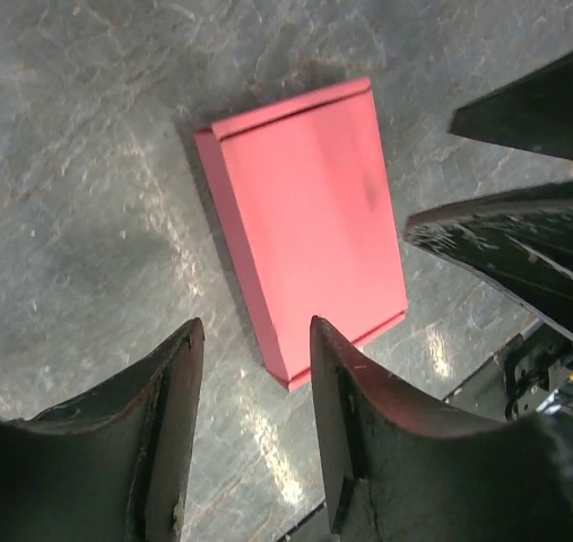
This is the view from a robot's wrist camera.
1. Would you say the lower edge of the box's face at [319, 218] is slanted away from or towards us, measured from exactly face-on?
Away.
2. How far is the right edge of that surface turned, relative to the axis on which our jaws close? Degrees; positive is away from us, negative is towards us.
28
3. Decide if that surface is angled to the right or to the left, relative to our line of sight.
Right.
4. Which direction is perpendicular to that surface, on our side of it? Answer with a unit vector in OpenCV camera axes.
[0.53, 0.23, -0.82]
